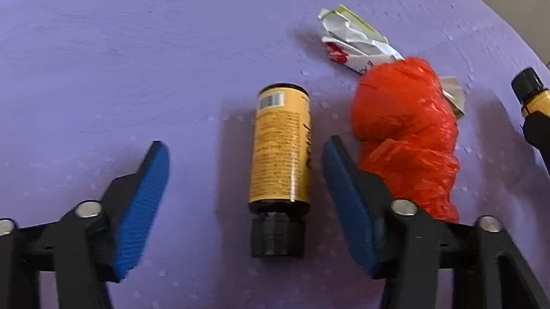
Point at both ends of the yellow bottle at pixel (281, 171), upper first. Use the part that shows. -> (283, 83) and (276, 258)
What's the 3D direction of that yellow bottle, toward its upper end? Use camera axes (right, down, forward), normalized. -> x=0.04, y=-0.93, z=0.36
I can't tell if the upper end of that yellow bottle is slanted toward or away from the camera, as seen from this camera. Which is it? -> Away.
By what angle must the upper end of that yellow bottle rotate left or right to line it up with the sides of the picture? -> Turn it 2 degrees left.
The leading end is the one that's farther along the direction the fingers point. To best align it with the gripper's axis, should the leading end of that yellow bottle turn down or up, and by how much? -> Turn it 38 degrees down.
